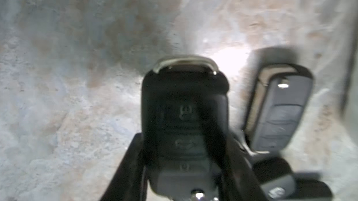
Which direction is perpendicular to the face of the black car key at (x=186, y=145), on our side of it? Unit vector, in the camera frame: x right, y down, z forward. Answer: x=-0.07, y=0.49, z=-0.87
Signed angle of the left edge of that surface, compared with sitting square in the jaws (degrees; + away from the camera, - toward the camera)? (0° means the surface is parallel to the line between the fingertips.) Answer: 3
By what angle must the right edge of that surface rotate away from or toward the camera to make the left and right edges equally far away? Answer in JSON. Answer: {"turn": "away", "degrees": 3}
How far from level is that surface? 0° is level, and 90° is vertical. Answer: 16°
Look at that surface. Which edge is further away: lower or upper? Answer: The lower edge
